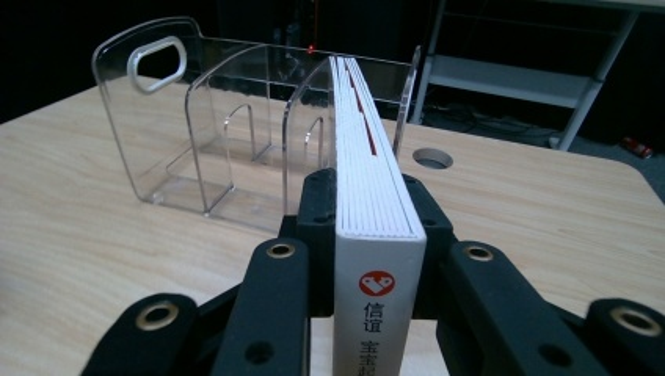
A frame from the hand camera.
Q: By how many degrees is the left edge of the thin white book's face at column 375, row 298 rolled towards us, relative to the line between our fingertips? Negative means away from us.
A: 0
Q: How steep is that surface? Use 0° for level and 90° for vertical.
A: 79°.
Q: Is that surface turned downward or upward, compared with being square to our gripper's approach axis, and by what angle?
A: 8° down.
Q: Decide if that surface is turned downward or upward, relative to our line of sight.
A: Down.
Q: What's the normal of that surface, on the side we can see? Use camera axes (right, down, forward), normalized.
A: [0.01, 0.44, -0.90]
